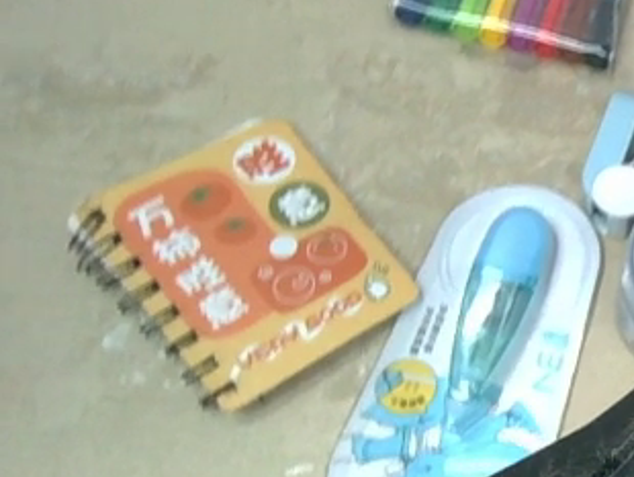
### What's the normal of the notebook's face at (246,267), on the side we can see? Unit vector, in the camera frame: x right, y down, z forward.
(-0.18, -0.39, -0.90)

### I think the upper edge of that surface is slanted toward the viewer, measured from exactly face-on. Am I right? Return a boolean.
false

